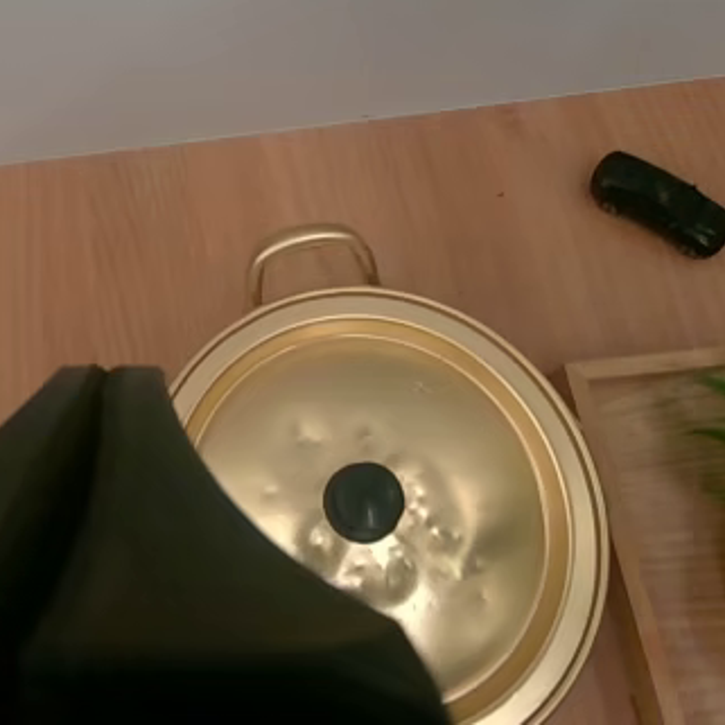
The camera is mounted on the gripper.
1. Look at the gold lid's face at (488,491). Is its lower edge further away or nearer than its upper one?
nearer
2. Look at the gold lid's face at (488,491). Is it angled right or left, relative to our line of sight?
right
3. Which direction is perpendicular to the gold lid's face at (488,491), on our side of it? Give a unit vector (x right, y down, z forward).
[0.12, -0.30, -0.94]
